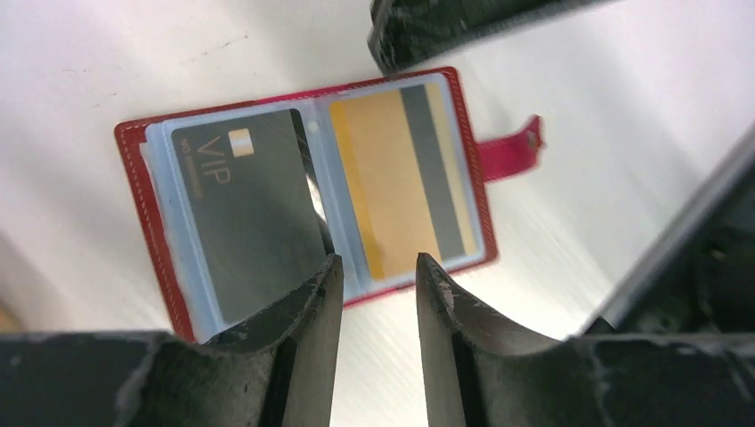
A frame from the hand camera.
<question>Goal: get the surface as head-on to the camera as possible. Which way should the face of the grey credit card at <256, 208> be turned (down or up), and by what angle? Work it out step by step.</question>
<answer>Normal (right, down, forward): (0.23, 0.01, -0.97)
Result: 0 degrees</answer>
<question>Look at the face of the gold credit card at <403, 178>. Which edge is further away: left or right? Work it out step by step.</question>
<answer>Normal (right, down, forward): (0.23, 0.01, -0.97)
Result: right</answer>
